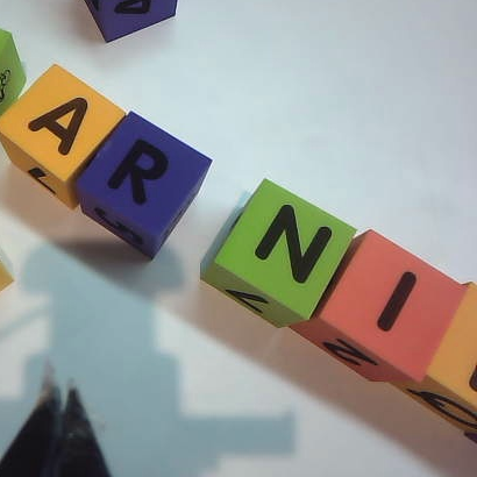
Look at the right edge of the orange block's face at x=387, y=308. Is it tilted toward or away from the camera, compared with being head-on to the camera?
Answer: away
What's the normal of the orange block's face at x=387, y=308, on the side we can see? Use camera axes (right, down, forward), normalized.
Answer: (0.21, -0.22, -0.95)
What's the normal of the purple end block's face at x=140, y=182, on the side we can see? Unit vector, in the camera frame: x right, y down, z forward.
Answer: (0.21, -0.22, -0.95)
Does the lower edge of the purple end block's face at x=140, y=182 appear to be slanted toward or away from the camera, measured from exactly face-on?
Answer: toward
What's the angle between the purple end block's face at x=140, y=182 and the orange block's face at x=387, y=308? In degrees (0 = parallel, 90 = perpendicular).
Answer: 0°
